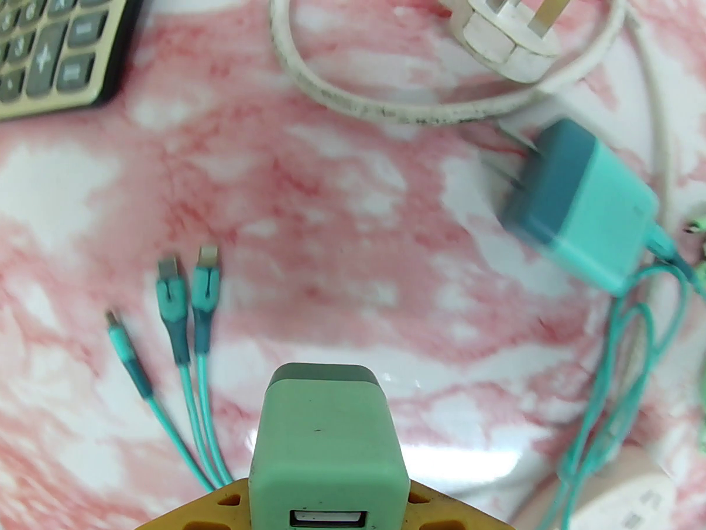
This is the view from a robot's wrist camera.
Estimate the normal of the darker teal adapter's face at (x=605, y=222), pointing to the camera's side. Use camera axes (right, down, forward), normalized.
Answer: (-0.01, 0.14, -0.99)
